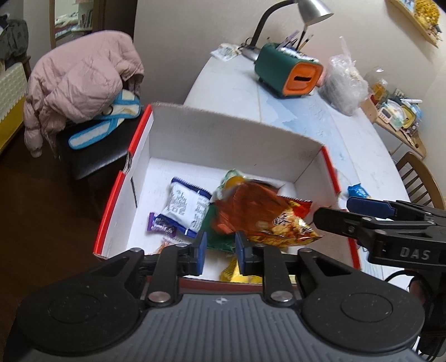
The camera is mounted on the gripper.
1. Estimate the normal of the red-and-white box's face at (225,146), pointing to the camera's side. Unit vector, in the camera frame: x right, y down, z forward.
x=-0.01, y=0.75, z=-0.66
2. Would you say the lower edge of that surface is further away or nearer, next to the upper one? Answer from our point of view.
further away
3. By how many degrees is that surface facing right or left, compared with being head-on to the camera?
0°
